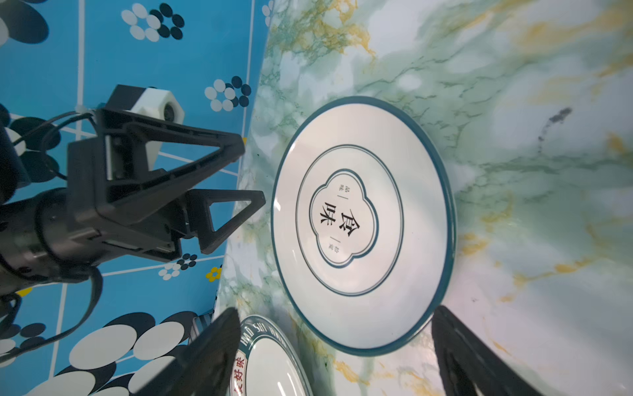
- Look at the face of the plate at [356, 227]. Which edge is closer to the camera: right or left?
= right
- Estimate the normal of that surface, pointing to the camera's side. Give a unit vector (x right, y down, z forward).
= [-0.74, -0.01, -0.68]
